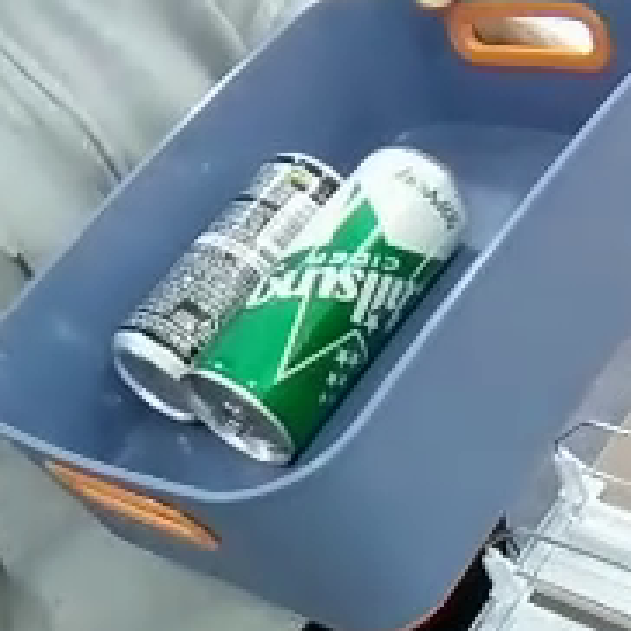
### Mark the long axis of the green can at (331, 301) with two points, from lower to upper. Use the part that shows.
(227, 440) and (439, 164)

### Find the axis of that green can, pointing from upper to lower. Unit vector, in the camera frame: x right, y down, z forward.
x=-0.54, y=0.72, z=-0.43

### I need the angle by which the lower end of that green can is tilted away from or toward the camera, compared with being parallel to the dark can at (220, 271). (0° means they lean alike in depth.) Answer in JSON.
{"direction": "toward", "degrees": 1}

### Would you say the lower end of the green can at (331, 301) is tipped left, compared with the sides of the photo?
Yep.

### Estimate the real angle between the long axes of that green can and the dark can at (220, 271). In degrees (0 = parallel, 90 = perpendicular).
2 deg.

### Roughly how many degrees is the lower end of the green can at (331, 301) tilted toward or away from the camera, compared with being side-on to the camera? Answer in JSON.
{"direction": "toward", "degrees": 27}

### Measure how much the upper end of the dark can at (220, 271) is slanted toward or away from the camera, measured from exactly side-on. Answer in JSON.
{"direction": "away", "degrees": 24}

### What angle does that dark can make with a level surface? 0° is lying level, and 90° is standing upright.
1 deg.

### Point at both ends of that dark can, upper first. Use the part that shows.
(320, 159) and (124, 386)

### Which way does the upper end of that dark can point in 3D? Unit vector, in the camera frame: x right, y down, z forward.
x=0.57, y=-0.71, z=0.42

